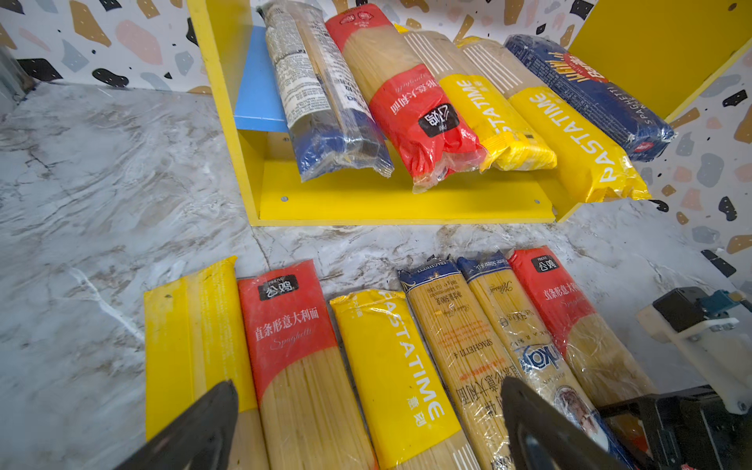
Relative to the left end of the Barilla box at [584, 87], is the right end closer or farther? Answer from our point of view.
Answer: Closer
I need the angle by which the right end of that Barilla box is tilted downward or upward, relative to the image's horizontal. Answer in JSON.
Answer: {"direction": "down", "degrees": 39}
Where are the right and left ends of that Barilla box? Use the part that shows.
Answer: [664, 151] and [512, 30]
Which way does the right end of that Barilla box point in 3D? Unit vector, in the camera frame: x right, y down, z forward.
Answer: (0.21, 0.78, -0.59)
